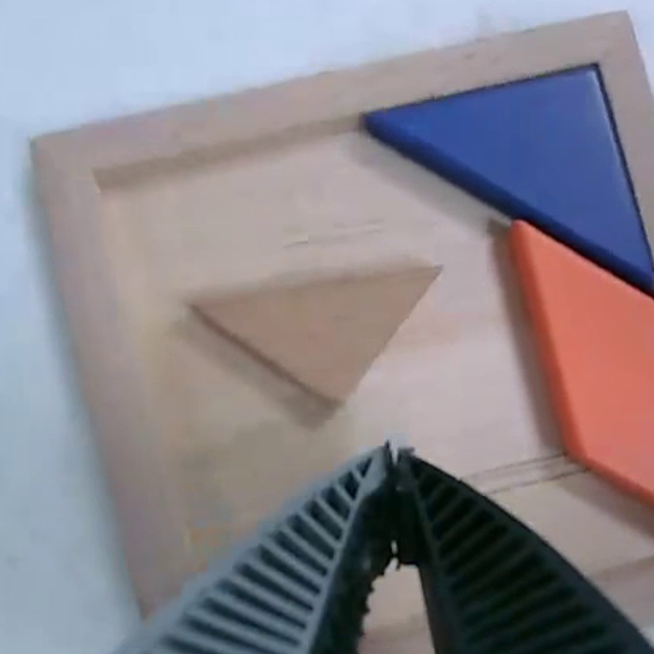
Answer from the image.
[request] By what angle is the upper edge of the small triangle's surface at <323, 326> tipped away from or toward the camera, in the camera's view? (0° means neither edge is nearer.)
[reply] away by 5 degrees
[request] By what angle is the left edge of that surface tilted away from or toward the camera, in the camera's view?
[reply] away by 3 degrees
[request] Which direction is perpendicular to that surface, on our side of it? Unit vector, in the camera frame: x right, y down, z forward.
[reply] x=-0.05, y=-0.09, z=-1.00
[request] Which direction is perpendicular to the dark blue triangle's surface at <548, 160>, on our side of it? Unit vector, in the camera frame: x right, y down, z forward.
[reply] x=-0.04, y=-0.11, z=-0.99
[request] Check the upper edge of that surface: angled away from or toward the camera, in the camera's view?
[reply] away
